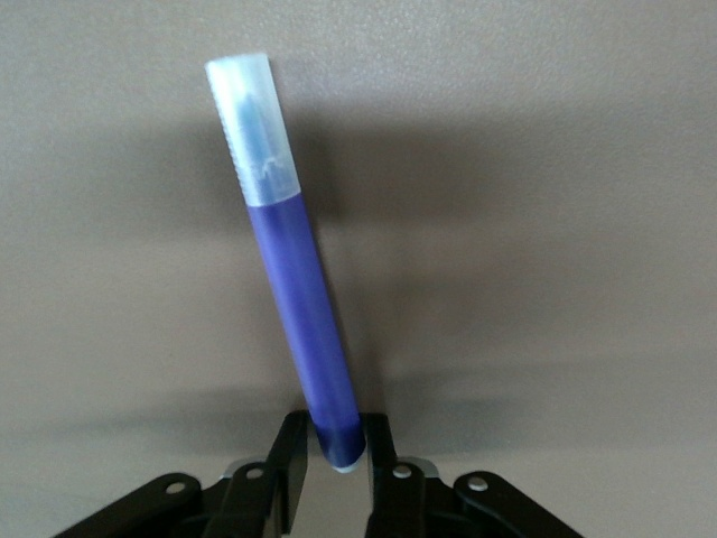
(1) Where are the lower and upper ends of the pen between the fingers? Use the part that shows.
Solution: (351, 470) and (236, 55)
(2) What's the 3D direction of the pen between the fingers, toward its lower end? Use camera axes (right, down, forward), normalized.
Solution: x=0.20, y=0.92, z=0.34
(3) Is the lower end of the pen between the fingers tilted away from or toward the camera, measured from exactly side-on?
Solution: Away
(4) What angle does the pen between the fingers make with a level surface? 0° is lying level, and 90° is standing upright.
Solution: 2 degrees
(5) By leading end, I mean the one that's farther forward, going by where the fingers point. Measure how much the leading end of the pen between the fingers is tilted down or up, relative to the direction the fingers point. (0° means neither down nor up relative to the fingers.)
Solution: Down by 74 degrees
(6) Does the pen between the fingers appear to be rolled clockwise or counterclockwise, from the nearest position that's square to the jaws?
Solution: Counterclockwise
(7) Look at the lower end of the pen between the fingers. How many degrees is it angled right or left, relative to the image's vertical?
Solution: Right by 15 degrees
